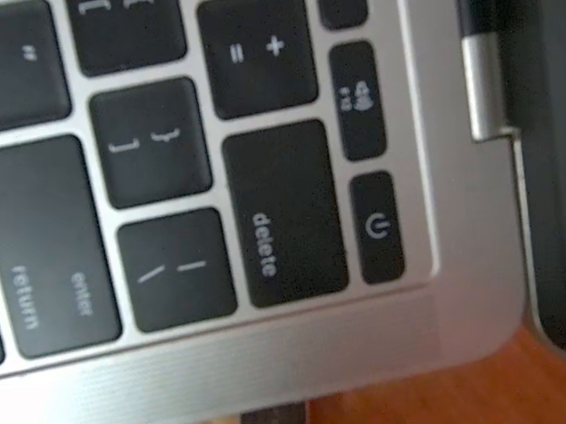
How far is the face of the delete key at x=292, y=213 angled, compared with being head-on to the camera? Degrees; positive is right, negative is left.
8
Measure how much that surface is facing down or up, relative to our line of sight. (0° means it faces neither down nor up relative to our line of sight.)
15° down
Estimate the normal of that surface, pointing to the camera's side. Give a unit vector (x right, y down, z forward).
x=0.11, y=0.25, z=-0.96
